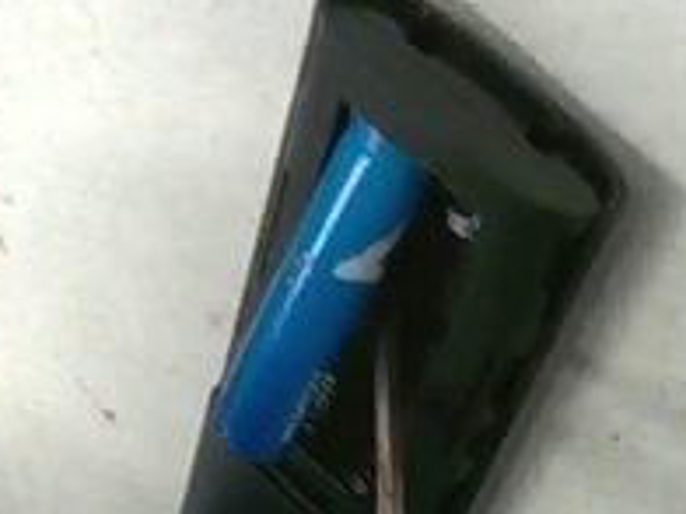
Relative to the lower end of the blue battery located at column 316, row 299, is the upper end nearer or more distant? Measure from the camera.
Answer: Nearer.
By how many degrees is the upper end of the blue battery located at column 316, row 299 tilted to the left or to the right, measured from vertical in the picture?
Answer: Right by 26 degrees.
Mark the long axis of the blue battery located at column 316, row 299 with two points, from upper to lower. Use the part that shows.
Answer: column 395, row 137 and column 241, row 455
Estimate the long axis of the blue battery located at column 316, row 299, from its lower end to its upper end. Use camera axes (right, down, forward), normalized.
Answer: x=0.37, y=-0.72, z=-0.59
